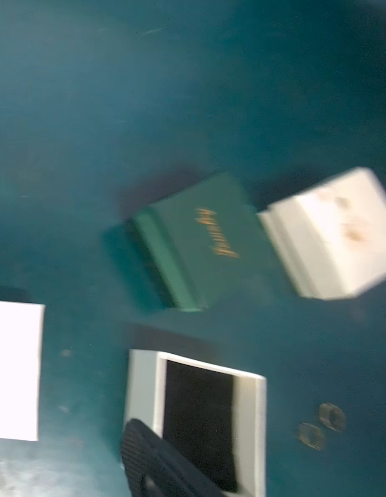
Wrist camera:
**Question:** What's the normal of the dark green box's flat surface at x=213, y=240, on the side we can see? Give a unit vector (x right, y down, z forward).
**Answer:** (0.70, -0.21, -0.68)

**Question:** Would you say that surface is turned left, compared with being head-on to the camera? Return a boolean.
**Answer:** false

